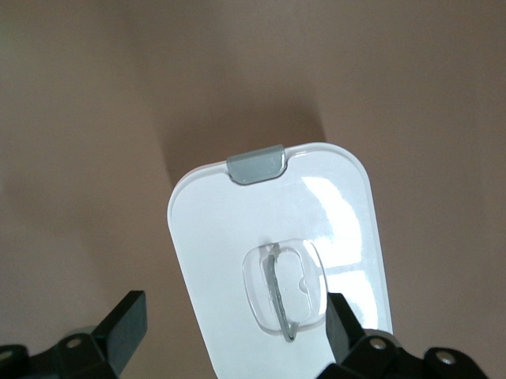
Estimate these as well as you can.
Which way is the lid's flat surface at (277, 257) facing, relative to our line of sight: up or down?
Down
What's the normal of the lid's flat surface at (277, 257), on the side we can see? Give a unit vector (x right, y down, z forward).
[-0.04, 0.23, -0.97]
